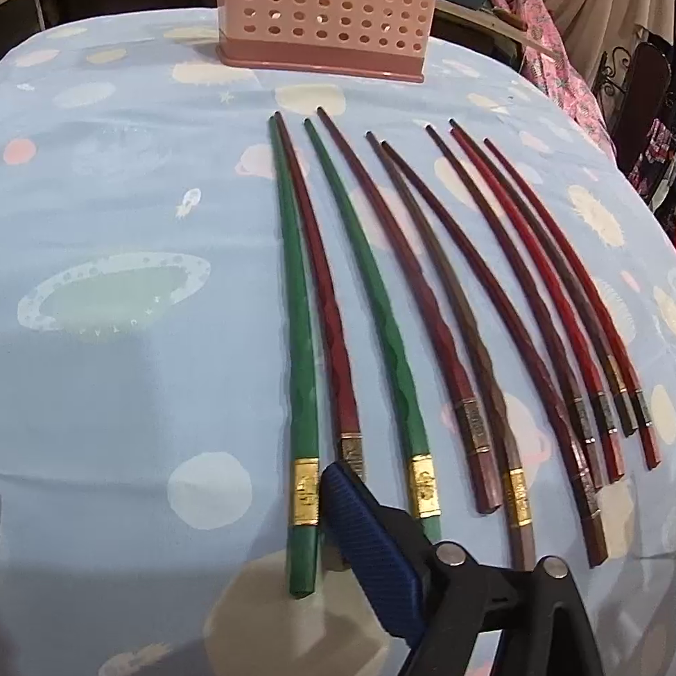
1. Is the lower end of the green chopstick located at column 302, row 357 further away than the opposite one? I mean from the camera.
no
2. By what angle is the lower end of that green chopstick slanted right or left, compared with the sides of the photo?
right by 3°
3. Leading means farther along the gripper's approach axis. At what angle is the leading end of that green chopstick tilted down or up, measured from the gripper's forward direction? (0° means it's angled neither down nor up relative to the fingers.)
up by 43°
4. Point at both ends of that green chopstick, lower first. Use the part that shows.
column 298, row 598 and column 272, row 117
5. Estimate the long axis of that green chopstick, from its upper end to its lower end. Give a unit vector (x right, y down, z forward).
[0.10, 0.84, -0.54]
